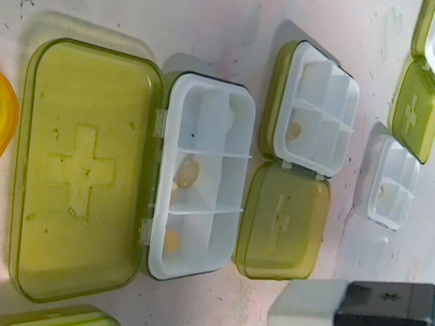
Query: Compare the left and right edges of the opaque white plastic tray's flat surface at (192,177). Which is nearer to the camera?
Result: The left edge.
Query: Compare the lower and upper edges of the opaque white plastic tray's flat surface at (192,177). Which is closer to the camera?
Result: The upper edge.
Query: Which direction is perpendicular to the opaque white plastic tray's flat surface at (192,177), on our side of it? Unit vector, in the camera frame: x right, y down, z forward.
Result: [0.73, 0.18, -0.66]
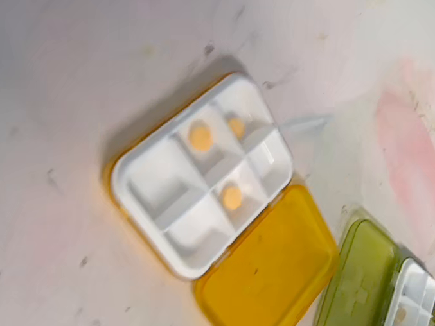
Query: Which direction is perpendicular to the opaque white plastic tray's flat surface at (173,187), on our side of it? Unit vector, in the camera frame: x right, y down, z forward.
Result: [0.52, 0.08, -0.85]
